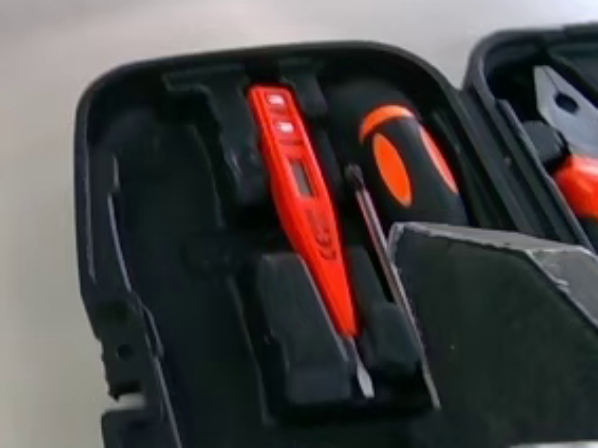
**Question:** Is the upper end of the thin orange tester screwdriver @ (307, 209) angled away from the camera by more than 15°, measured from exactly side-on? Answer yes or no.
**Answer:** yes

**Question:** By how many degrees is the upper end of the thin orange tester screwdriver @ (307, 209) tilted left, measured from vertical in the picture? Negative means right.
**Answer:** 19

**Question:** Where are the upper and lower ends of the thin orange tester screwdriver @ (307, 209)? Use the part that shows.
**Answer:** (264, 82) and (351, 339)

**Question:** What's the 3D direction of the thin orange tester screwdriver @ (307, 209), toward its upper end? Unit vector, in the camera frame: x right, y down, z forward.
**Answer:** x=-0.26, y=-0.81, z=0.52

